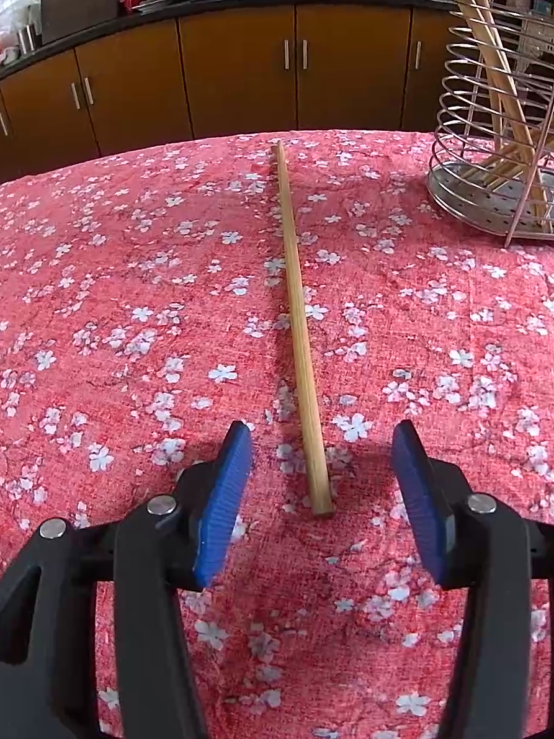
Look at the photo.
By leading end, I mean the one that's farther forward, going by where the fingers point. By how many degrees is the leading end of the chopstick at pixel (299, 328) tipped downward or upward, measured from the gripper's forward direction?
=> 36 deg upward
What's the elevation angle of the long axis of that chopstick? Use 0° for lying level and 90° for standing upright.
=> 0 deg
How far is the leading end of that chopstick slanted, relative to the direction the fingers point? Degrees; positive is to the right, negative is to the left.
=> -9
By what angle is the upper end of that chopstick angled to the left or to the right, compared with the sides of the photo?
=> 6 deg to the left
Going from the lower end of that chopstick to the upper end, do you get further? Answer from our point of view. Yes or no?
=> yes
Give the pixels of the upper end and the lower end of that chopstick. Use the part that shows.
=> (280, 140) and (322, 516)
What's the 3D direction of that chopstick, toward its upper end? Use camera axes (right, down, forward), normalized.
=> x=-0.05, y=-0.83, z=0.56
